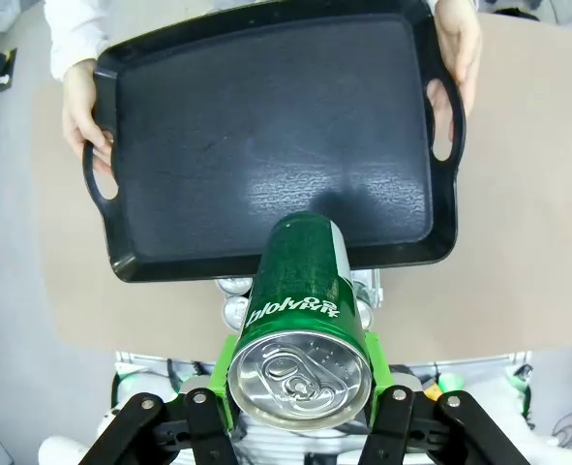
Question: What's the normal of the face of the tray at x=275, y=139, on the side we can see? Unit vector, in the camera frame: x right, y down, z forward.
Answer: [-0.16, 0.16, -0.97]

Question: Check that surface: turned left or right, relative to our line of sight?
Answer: Left.

